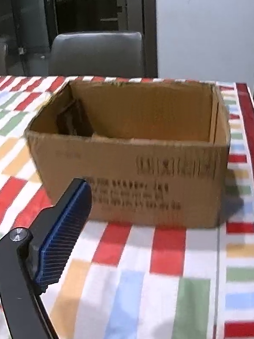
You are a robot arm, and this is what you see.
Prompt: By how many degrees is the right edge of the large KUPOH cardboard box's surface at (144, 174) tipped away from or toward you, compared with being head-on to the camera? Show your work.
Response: Normal (right, down, forward): x=-0.21, y=0.69, z=-0.69
Result: toward me by 13°

